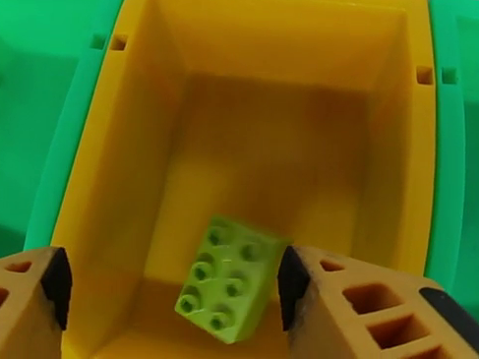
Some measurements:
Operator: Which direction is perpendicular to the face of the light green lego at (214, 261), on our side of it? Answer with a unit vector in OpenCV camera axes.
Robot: (-0.21, -0.16, -0.96)
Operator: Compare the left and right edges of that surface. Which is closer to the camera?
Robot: right
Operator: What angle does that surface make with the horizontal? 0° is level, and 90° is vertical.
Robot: 7°
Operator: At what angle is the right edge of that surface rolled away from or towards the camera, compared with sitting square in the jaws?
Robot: 21° towards
